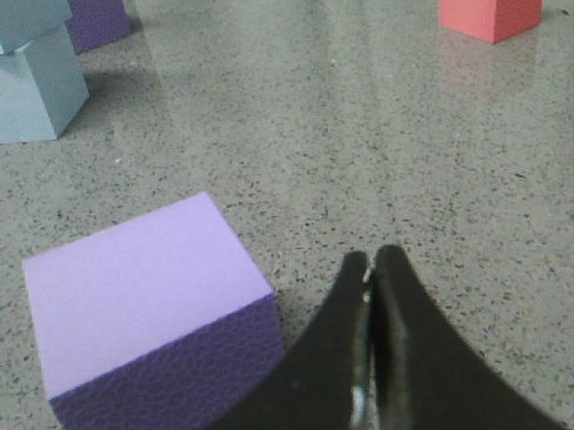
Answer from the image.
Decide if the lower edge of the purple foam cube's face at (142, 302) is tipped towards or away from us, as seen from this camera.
Towards
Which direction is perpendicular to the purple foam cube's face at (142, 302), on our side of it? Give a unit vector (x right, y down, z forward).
x=-0.12, y=-0.77, z=-0.63
